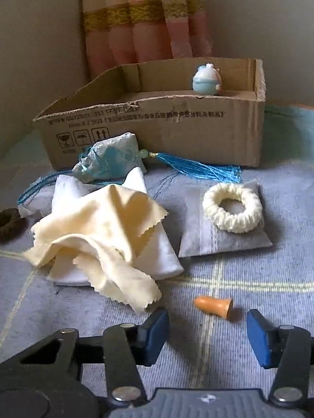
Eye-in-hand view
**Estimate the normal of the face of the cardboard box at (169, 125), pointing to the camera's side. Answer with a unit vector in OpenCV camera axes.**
x=-0.25, y=0.66, z=-0.71

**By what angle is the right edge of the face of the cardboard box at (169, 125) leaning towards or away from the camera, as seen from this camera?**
15 deg towards the camera

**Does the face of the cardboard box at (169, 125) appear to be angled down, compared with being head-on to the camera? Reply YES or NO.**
YES

